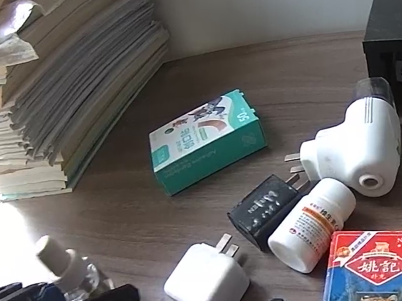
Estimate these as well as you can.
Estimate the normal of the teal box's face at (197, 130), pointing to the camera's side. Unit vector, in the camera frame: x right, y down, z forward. (-0.41, -0.73, -0.54)
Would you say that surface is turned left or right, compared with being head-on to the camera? left
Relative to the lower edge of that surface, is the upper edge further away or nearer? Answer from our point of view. further away
